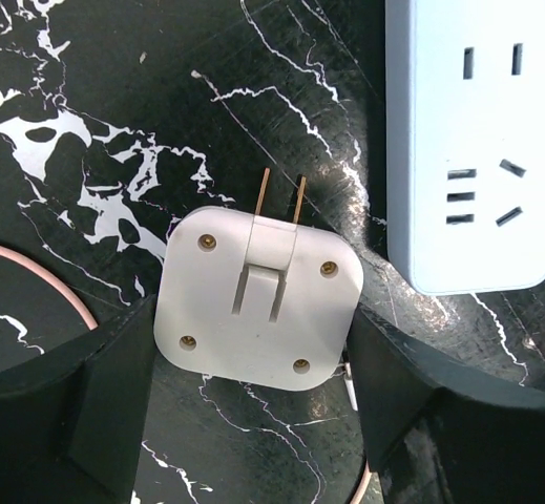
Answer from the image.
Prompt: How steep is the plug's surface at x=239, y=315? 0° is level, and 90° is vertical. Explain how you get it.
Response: Normal (right, down, forward): (0.02, 0.28, -0.96)
Up: (0.03, 0.25, -0.97)
Result: 2°

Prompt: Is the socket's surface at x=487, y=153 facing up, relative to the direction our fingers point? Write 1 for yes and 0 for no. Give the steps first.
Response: Normal (right, down, forward): (0.01, 0.26, -0.97)
Fingers: (-0.01, -0.76, 0.66)
Result: 1

